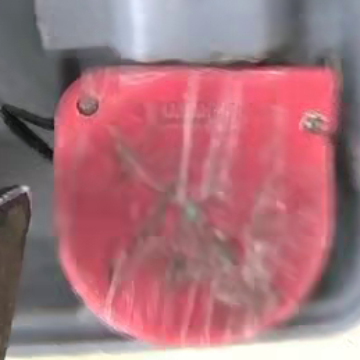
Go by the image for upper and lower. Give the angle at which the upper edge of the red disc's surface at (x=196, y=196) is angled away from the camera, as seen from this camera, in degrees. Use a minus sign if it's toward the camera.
-7
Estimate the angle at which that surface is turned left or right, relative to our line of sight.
5 deg right
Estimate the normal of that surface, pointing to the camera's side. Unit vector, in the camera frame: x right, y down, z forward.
[0.06, 0.09, -0.99]
